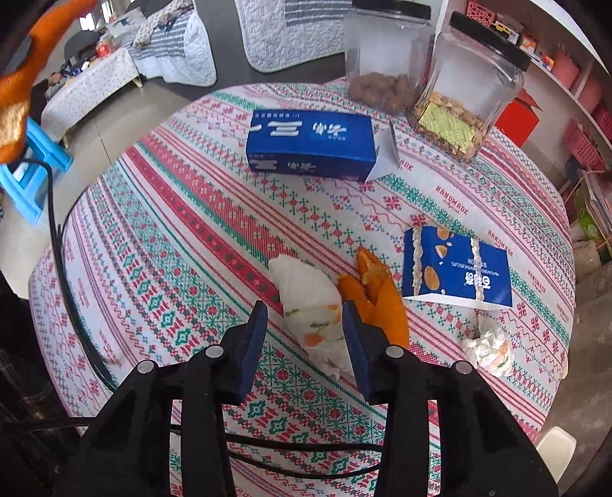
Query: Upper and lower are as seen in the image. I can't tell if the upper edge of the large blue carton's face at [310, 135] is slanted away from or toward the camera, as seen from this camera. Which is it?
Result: away
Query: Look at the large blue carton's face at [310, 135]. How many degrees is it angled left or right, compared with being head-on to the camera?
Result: right by 2 degrees
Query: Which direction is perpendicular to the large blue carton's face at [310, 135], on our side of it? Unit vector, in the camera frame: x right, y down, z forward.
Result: [0.01, -0.26, -0.97]
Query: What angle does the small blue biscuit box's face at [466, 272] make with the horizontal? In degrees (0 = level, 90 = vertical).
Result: 1 degree
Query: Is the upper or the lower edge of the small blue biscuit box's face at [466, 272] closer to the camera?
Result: lower
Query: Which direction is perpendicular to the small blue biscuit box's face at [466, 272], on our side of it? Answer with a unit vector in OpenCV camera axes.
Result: [0.02, -0.43, -0.90]
